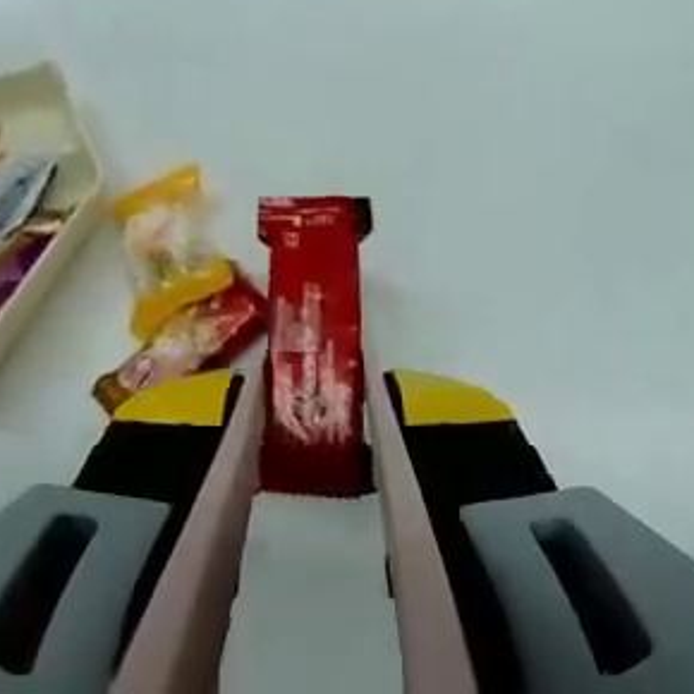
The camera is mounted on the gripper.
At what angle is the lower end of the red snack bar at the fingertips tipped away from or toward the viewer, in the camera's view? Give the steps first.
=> Ends: lower (314, 497); upper (315, 198)
Axis, upper to lower (right, down, forward): x=0.03, y=0.97, z=-0.25
Result: 16 deg toward
